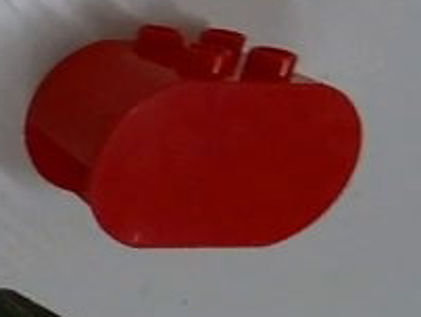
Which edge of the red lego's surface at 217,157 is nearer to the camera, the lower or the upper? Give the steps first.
Normal (right, down, forward): x=0.56, y=0.38, z=-0.73
Result: the upper edge

